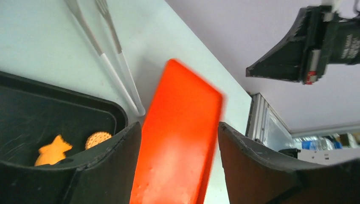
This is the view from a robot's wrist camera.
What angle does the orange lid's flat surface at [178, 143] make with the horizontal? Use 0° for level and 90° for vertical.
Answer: 8 deg
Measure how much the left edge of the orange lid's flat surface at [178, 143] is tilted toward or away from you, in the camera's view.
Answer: 38 deg toward
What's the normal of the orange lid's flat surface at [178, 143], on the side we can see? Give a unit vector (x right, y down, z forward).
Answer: x=0.62, y=-0.13, z=-0.77
